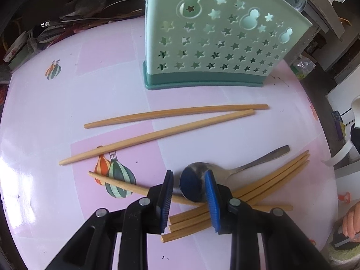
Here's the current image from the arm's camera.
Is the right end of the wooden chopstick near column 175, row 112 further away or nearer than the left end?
further away
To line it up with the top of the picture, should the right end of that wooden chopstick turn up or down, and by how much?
turn it 6° down
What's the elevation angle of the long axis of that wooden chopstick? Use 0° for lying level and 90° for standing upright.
0°
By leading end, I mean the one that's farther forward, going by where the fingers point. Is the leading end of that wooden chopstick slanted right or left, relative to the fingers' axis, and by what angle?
74° right
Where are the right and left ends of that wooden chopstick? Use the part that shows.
column 268, row 106 and column 83, row 126
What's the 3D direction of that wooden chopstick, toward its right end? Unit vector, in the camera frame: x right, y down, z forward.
[0.97, -0.14, 0.21]
